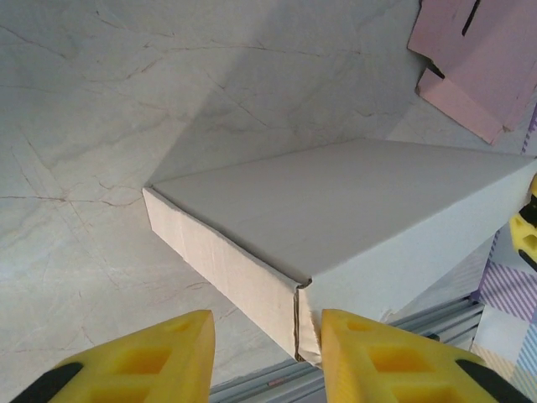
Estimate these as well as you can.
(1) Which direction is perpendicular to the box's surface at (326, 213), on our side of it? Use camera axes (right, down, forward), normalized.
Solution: [-0.04, -0.93, -0.36]
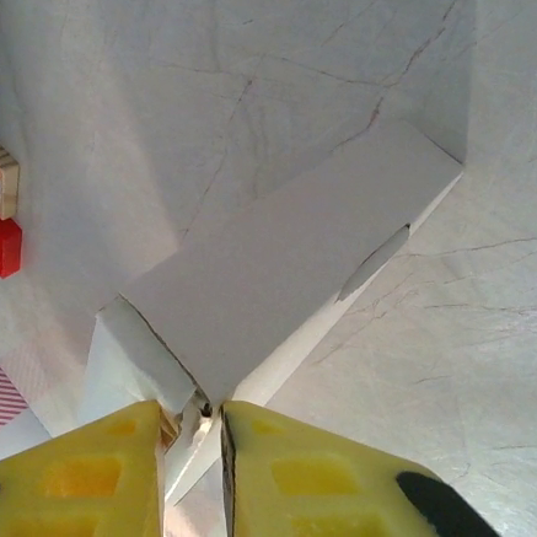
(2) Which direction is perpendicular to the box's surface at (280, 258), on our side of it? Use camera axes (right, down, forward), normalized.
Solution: [0.35, -0.60, -0.72]
